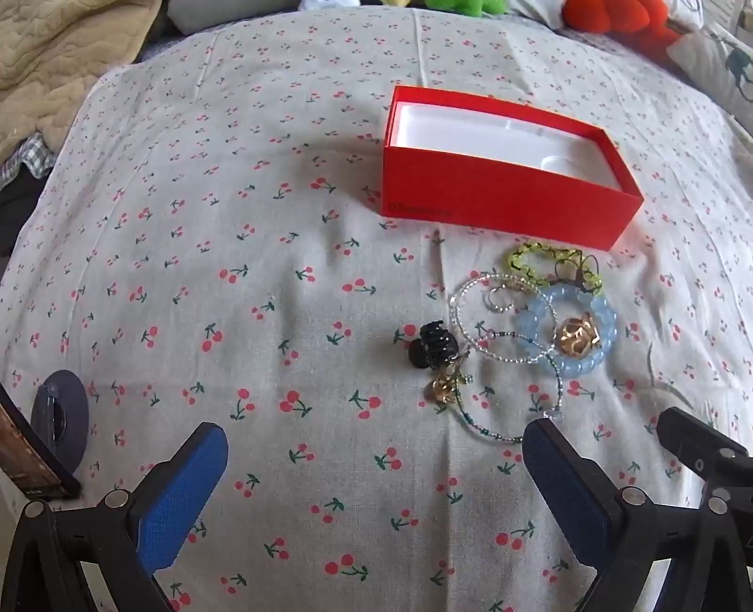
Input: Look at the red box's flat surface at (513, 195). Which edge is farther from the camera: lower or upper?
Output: lower
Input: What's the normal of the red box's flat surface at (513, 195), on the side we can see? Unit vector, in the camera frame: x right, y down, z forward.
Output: (-0.12, 0.84, -0.53)
